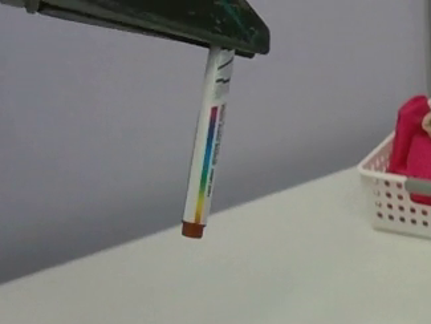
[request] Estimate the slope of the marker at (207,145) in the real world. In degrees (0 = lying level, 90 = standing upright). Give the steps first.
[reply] Ends: upper (222,48); lower (192,237)
Axis, lower to upper (right, down, forward): x=0.20, y=-0.98, z=0.03
Up: x=-0.18, y=-0.90, z=-0.39
Result: 57 degrees.
